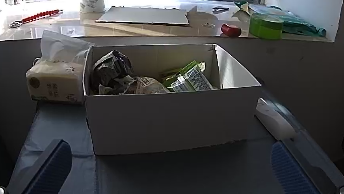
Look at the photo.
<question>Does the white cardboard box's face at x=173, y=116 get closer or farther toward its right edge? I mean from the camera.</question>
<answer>farther</answer>
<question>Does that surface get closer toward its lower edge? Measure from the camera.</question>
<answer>no</answer>
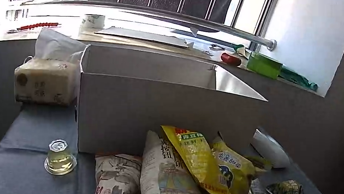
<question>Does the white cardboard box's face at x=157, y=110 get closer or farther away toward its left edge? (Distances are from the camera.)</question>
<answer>closer</answer>
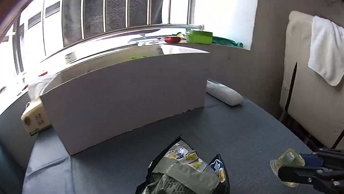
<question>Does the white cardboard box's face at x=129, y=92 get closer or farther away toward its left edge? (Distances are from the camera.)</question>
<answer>closer</answer>
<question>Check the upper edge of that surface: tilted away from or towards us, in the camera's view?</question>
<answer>towards us</answer>
